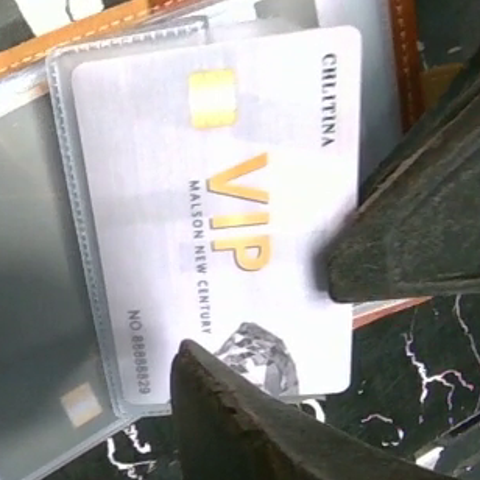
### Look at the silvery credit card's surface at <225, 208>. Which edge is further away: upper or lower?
The lower edge

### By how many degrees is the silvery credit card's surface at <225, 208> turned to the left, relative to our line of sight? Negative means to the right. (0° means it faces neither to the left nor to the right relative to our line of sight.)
-9

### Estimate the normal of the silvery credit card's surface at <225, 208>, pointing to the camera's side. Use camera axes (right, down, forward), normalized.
x=0.16, y=0.42, z=-0.89

